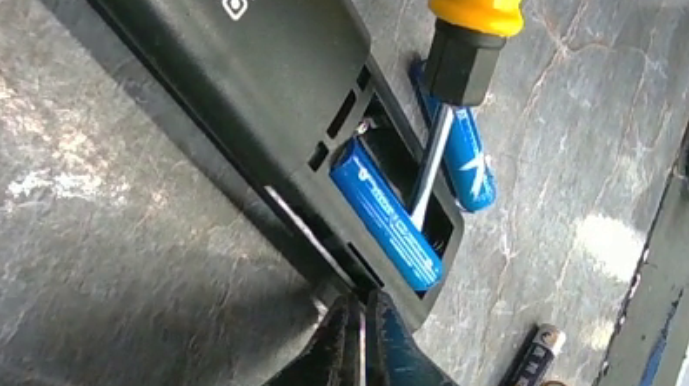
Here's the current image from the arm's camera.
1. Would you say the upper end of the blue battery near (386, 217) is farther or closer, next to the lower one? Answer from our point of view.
closer
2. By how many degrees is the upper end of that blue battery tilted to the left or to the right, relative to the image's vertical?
35° left
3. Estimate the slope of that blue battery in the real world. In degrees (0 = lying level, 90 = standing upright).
1°
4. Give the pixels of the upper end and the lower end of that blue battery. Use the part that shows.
(338, 149) and (434, 285)
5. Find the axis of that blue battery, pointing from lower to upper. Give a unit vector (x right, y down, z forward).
x=-0.47, y=-0.63, z=-0.62
